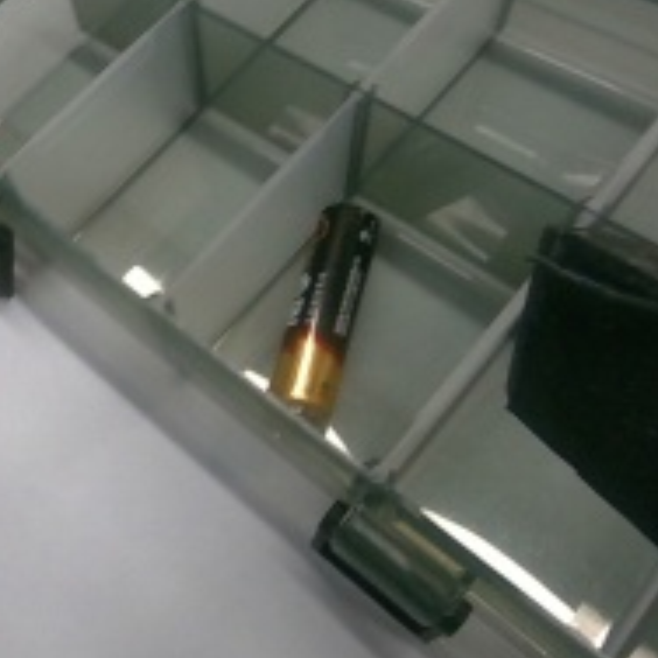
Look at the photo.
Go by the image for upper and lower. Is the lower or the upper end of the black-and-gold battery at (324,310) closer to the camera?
The lower end.

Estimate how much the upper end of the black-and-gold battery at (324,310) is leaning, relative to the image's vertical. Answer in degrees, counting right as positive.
17

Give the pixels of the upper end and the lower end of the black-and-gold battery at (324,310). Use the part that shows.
(355,205) and (293,414)

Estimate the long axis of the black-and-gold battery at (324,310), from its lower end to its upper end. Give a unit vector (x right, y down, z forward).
x=0.25, y=-0.88, z=0.41

